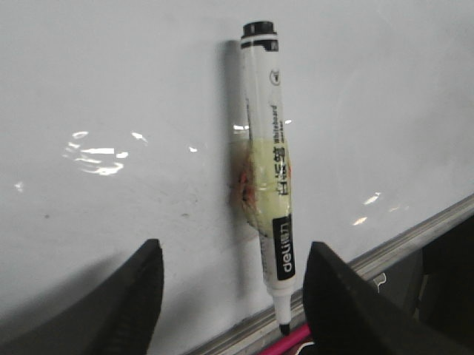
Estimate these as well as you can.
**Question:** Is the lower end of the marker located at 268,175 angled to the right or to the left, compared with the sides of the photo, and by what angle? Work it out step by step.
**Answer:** Ends: lower 283,334; upper 254,22
Result: 5° right

